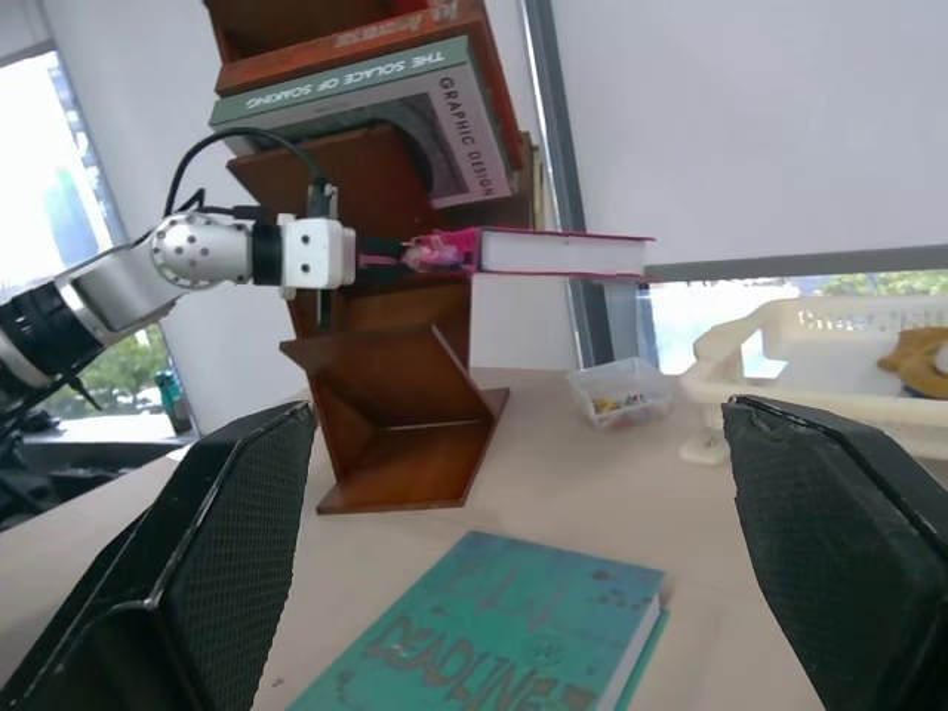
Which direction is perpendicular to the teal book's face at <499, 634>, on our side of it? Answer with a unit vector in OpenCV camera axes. (-0.23, -0.93, -0.29)
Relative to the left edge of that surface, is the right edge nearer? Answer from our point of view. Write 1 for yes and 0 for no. 1
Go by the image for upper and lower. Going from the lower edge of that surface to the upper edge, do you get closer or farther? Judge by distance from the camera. farther
